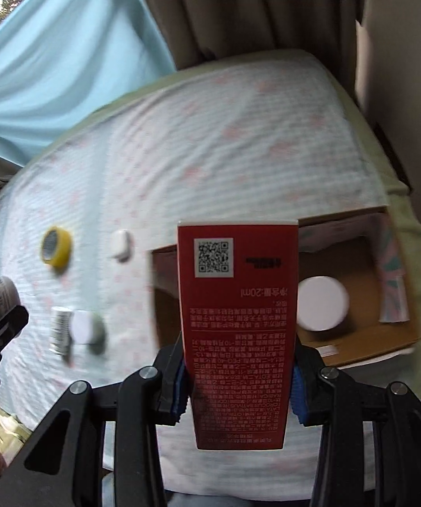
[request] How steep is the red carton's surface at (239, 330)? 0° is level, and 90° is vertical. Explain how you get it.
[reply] Normal (right, down, forward): (-0.12, 0.05, -0.99)
Up: (-0.32, -0.21, -0.92)
Result: 19 degrees
